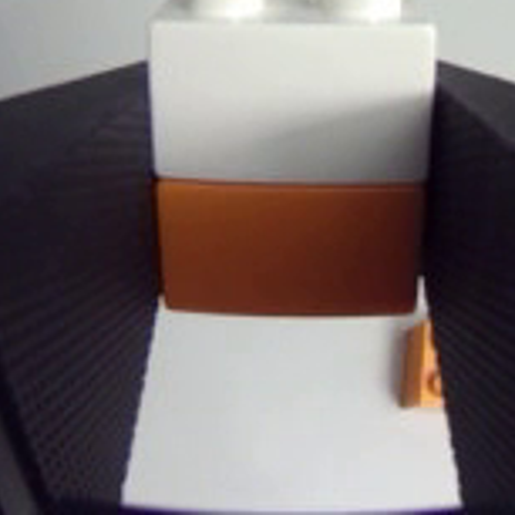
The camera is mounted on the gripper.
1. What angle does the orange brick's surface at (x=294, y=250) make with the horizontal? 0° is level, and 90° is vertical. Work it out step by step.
Normal (right, down, forward): [-0.05, 0.57, -0.82]
Up: [0.14, -0.27, -0.95]
Result: 51°
